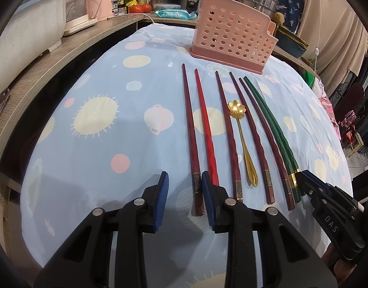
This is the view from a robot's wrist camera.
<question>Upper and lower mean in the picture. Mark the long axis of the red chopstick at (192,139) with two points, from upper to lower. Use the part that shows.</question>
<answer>(183,63) and (199,215)</answer>
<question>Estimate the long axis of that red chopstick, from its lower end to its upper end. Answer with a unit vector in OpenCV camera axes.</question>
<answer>[-0.06, -0.87, 0.50]</answer>
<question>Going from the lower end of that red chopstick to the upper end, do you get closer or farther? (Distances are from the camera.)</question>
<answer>Farther</answer>
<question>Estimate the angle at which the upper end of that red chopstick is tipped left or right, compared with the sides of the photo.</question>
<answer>6° left</answer>
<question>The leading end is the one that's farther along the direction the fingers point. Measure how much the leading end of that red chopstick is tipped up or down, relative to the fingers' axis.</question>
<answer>42° up</answer>
